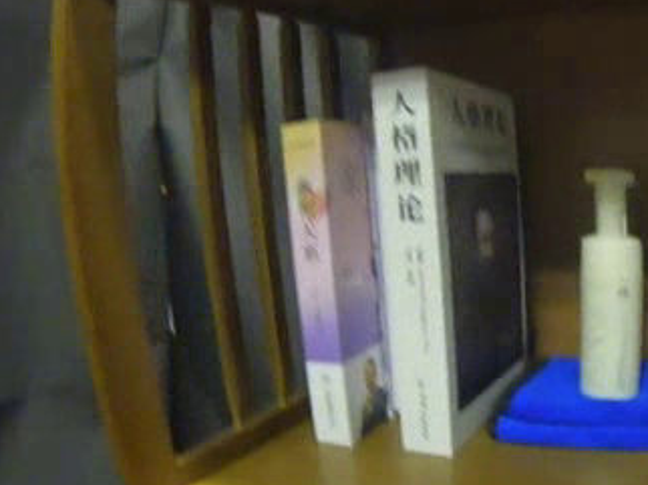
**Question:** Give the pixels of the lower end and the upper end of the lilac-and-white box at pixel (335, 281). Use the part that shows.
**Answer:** (354, 445) and (320, 118)

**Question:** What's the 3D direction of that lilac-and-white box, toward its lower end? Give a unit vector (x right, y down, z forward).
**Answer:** [0.09, 0.99, 0.04]

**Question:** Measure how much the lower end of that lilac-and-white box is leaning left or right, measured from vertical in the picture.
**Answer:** right by 6 deg

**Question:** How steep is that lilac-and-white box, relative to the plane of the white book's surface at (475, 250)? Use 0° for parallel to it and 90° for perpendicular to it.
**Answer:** 1 deg

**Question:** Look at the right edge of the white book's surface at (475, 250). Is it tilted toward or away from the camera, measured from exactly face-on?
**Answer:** away from the camera

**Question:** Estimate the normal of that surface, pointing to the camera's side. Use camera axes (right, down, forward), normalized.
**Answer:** [0.80, -0.06, -0.60]

